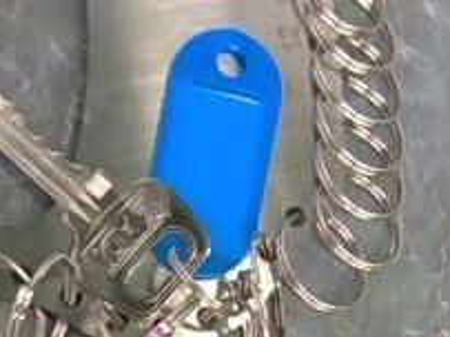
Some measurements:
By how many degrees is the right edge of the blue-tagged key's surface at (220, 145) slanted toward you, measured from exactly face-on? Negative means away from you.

-6

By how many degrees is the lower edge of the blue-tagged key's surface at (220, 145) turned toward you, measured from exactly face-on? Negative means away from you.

21

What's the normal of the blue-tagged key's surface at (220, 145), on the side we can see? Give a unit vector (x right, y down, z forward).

(0.10, -0.33, -0.94)

